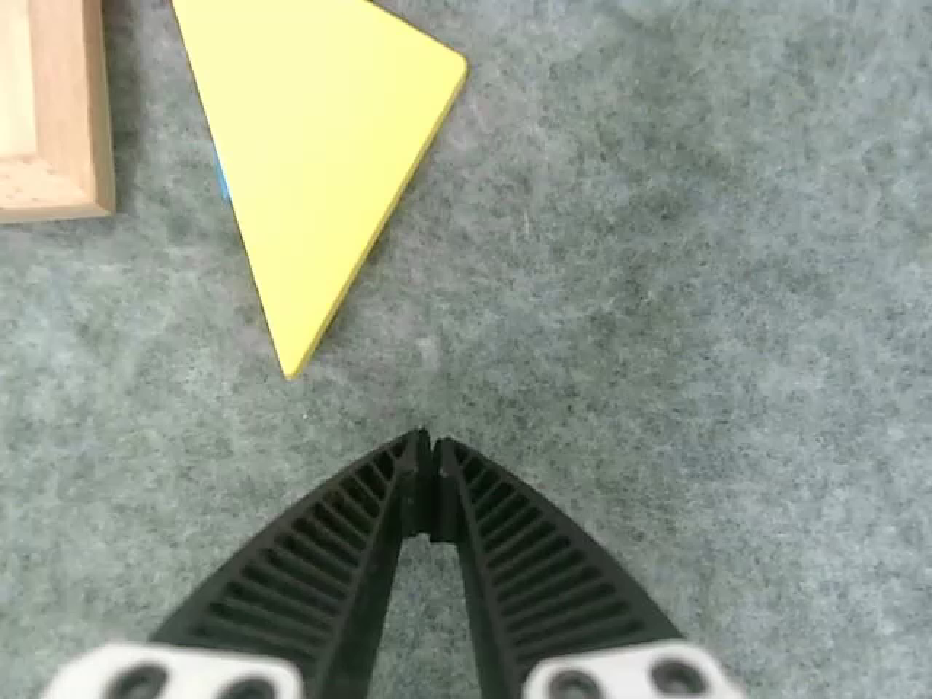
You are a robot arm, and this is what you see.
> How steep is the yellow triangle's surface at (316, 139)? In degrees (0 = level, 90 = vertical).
0 degrees
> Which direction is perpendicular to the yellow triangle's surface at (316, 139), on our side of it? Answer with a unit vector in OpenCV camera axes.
x=0.11, y=-0.07, z=-0.99
